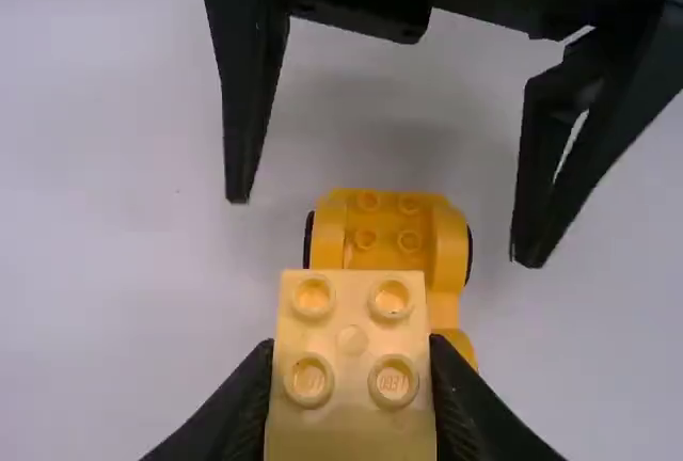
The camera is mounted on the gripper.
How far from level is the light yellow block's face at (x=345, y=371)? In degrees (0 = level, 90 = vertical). 2 degrees
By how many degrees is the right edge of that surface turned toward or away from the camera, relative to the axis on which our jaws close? 0 degrees
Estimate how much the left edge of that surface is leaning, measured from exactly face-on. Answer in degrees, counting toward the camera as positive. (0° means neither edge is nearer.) -1
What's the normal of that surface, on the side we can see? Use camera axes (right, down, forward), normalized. x=-0.02, y=-0.42, z=-0.91
